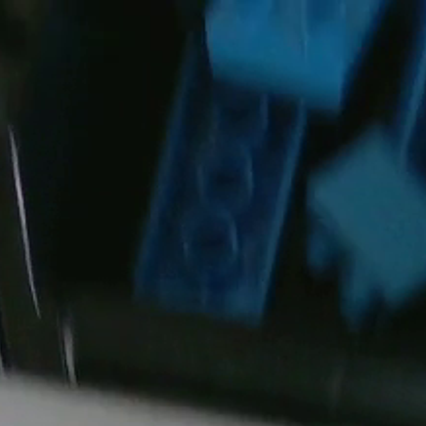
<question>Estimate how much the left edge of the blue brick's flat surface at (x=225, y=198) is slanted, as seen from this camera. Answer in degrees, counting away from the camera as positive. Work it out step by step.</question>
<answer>Normal (right, down, forward): (-0.07, -0.35, -0.93)
Result: 3</answer>
